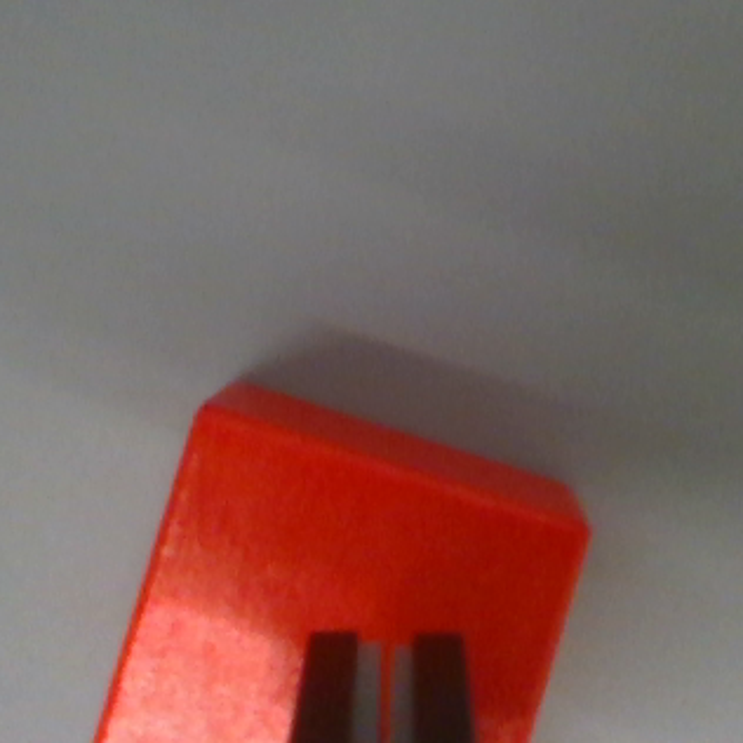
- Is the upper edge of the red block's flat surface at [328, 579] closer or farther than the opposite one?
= Closer.
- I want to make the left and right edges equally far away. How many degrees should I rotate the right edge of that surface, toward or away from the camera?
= Turn it 4° away from the camera.
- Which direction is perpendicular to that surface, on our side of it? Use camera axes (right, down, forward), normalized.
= [-0.04, 0.12, -0.99]
